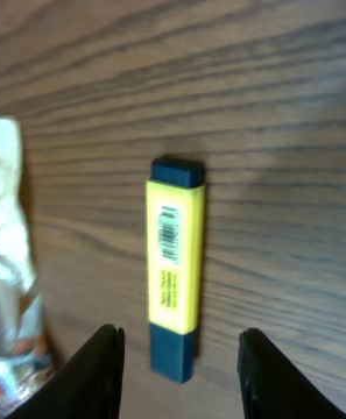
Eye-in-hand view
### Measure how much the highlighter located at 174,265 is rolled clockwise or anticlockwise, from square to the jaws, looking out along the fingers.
clockwise by 1°

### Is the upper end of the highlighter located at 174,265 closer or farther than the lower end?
closer

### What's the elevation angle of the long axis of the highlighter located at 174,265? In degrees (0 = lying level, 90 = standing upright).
1°

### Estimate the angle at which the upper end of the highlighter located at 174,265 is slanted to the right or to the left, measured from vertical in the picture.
0°

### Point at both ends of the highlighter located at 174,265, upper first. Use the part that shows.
175,157 and 173,382

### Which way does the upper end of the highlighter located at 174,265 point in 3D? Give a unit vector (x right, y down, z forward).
x=0.00, y=-0.92, z=-0.40

